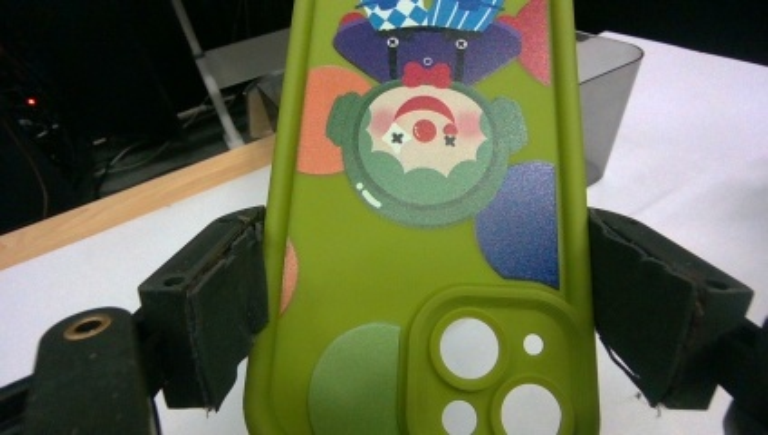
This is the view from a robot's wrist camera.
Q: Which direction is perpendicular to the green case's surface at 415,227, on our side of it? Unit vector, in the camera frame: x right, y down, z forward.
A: (-0.04, -0.21, -0.98)
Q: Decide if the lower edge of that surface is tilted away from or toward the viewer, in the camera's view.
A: Toward
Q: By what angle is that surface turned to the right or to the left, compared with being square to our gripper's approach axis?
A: Left by 3 deg
